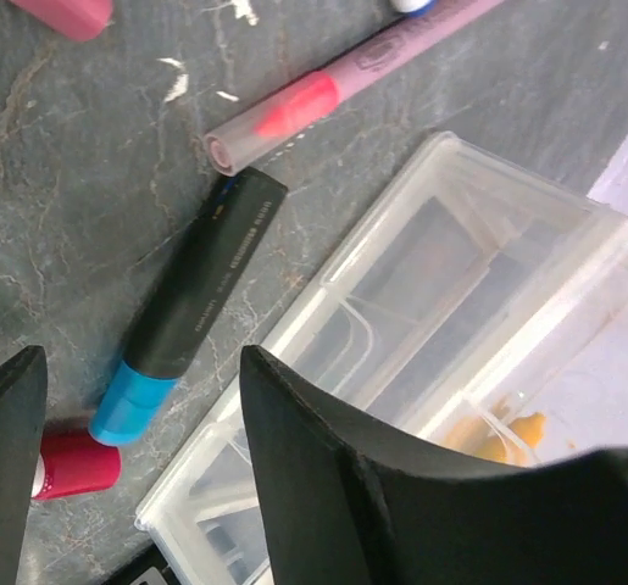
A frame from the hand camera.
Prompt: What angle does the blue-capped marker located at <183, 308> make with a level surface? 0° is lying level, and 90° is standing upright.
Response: 4 degrees

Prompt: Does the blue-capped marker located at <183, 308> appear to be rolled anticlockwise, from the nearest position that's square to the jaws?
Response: No

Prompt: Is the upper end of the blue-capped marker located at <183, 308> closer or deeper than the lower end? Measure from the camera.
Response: Closer

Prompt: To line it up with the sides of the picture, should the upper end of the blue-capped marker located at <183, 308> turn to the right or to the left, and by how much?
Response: Turn it 28 degrees to the left

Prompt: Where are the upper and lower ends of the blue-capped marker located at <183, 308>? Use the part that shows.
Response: <257, 169> and <109, 447>

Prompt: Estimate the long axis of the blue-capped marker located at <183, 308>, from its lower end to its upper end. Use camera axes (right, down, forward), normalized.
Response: x=0.50, y=-0.84, z=-0.19

